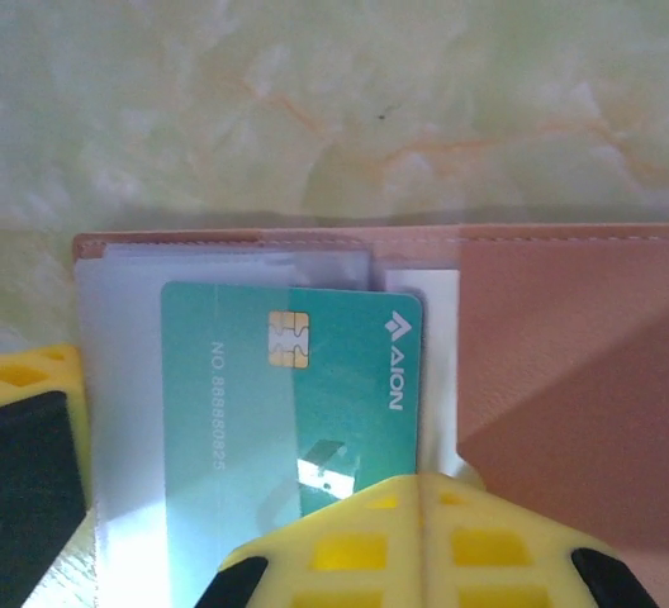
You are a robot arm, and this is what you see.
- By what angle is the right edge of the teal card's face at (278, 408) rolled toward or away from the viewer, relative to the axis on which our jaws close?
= 19 deg toward
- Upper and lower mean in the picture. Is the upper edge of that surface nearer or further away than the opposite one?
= Nearer
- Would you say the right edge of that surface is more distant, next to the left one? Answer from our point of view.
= No
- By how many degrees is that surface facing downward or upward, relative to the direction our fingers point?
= 19 deg up
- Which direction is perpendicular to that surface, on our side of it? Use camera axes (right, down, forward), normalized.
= [-0.48, 0.10, -0.87]
